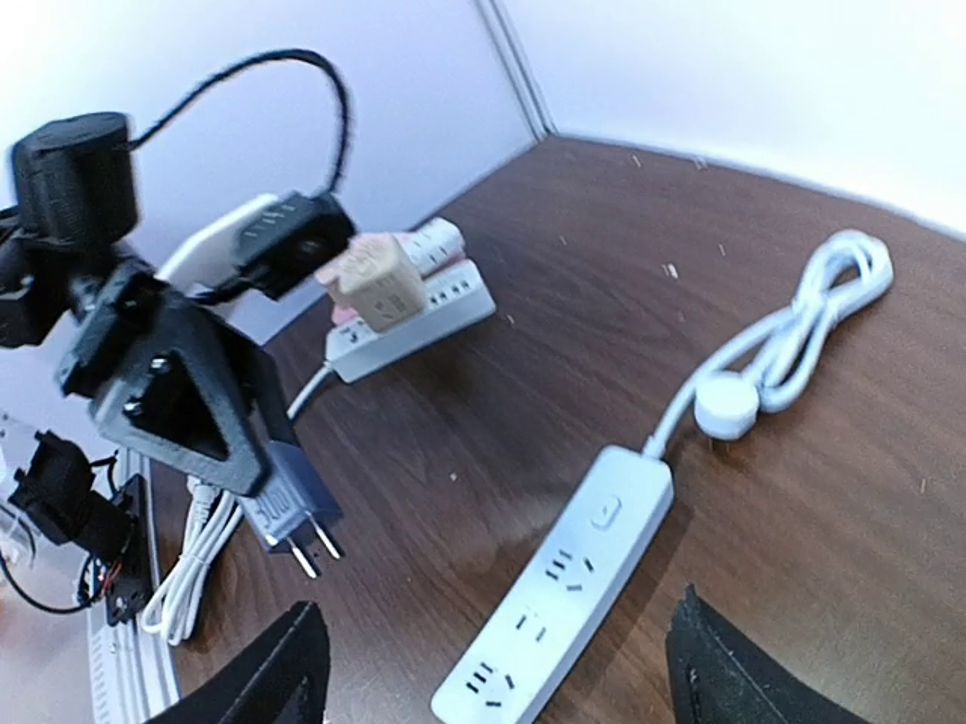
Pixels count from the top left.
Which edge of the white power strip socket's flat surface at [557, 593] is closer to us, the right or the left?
Right.

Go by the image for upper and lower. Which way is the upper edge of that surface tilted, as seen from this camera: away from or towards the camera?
Away.

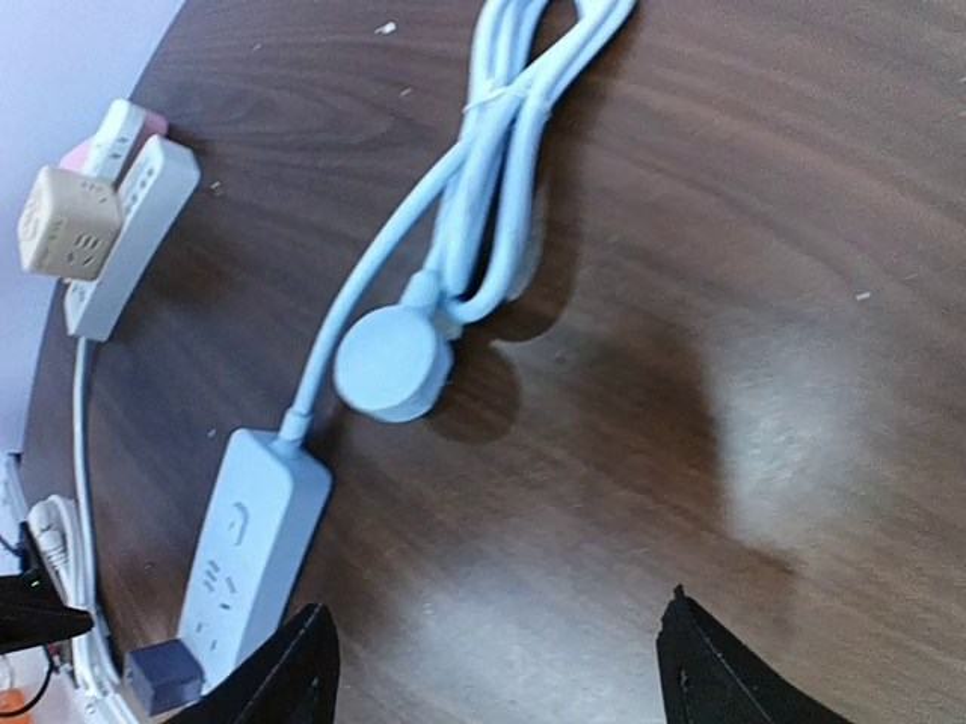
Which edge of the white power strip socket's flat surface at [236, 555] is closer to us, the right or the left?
Right.

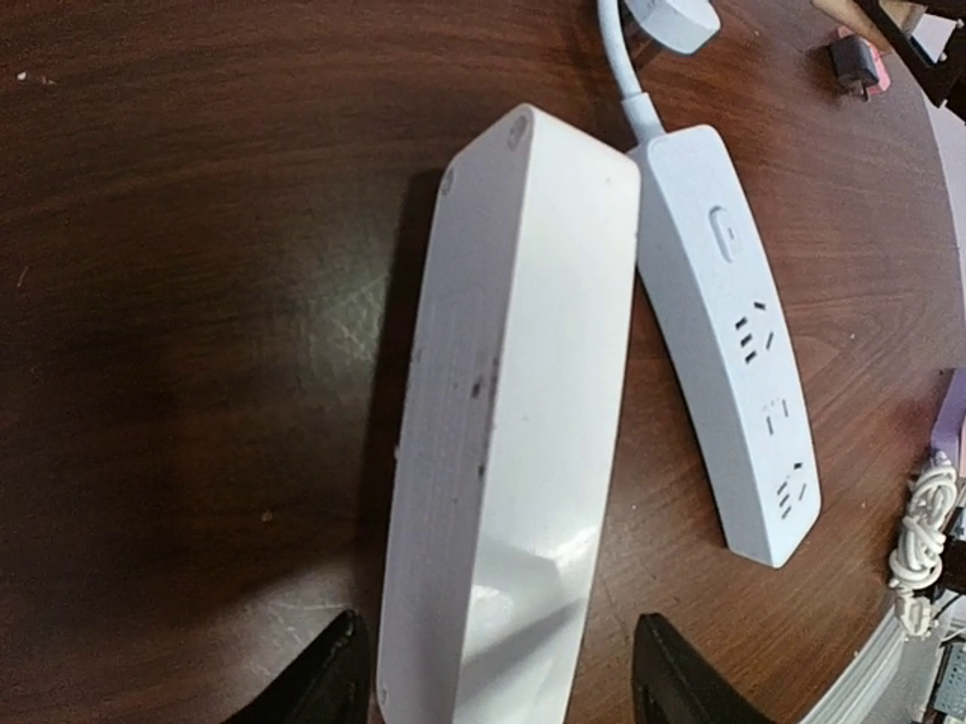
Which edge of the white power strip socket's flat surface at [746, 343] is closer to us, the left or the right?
Left.

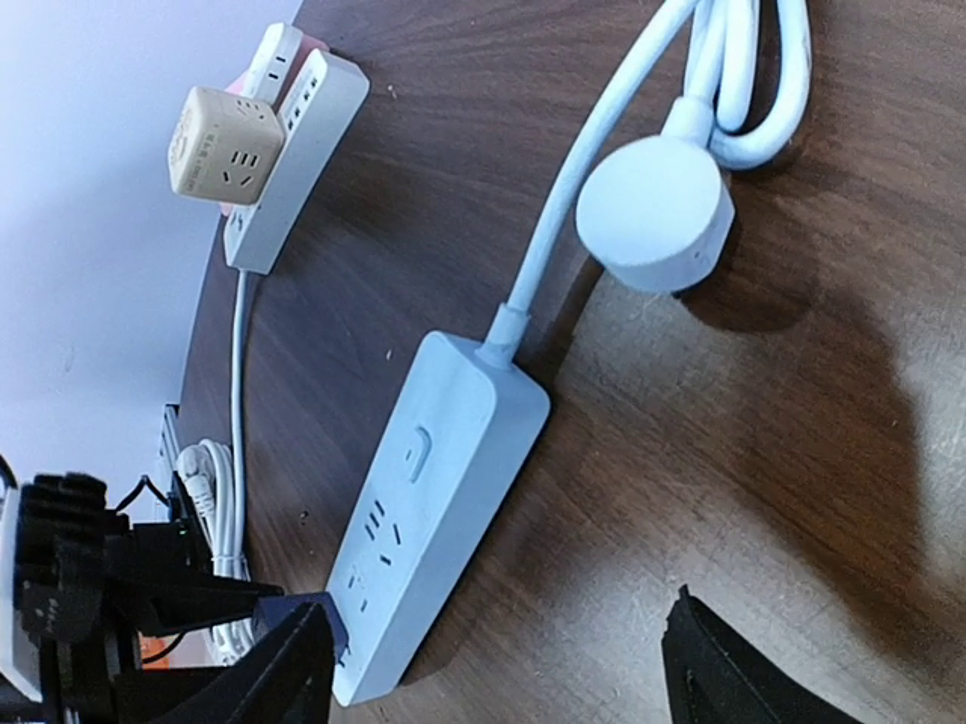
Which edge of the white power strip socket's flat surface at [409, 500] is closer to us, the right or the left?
Right.

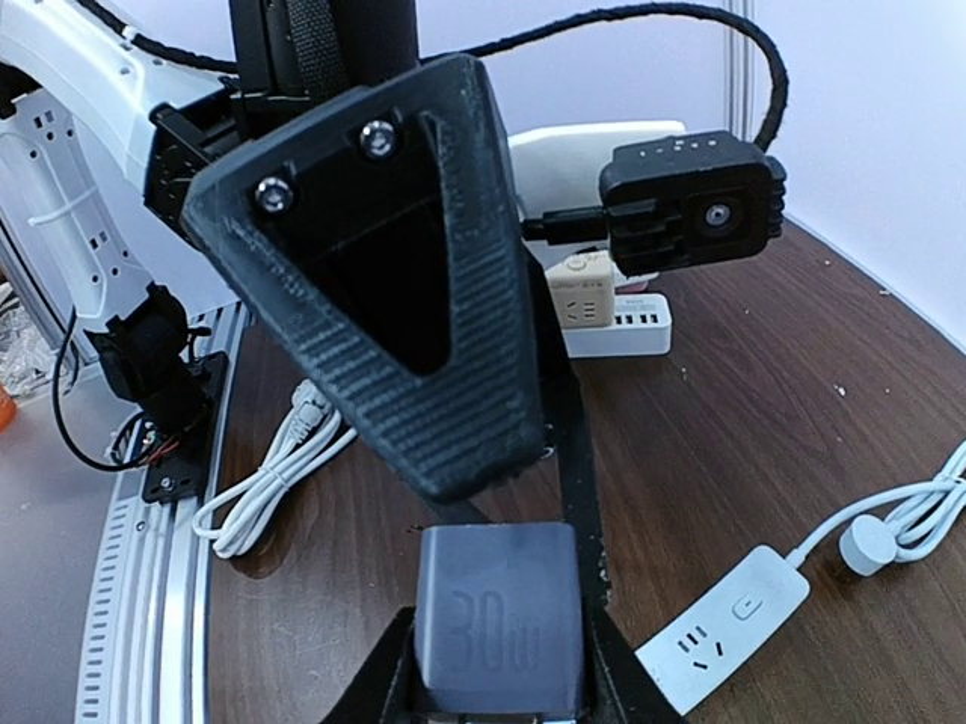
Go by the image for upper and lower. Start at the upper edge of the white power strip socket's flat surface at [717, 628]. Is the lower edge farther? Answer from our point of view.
No.

